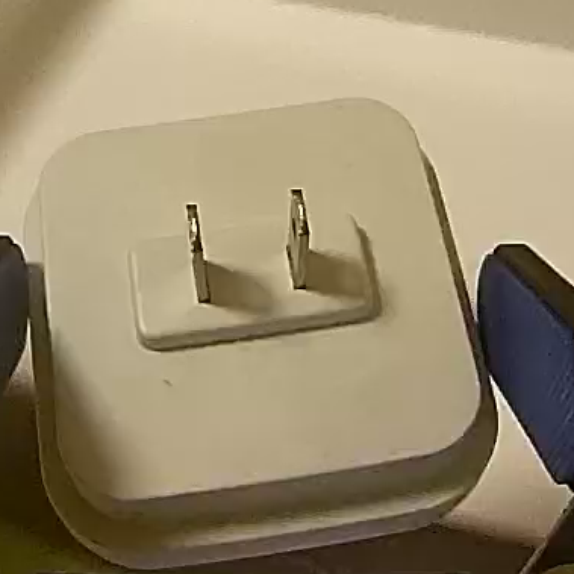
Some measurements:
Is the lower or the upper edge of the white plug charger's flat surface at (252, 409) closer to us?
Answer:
lower
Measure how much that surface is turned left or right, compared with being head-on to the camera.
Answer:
3 deg left
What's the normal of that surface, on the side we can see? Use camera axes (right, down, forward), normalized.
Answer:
x=-0.02, y=-0.48, z=-0.88
